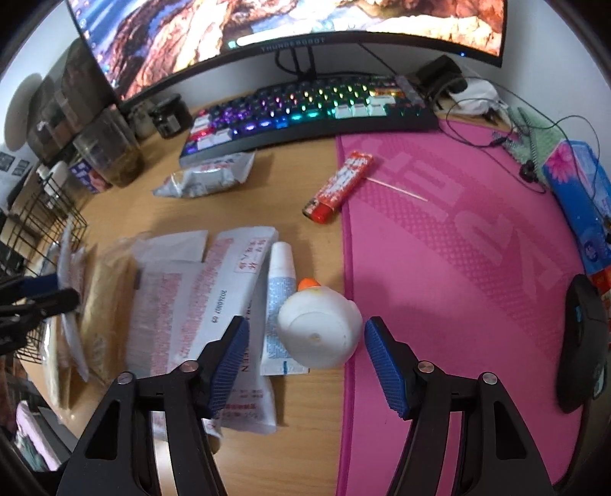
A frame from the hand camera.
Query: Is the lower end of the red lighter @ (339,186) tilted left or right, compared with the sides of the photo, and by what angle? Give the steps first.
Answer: Ends: lower (311,221); upper (368,152)
Result: 39 degrees left
